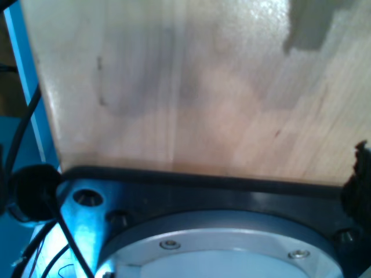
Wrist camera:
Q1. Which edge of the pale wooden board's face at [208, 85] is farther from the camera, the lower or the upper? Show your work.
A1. Normal (right, down, forward): [-0.03, 0.68, -0.73]
Result: Lower.

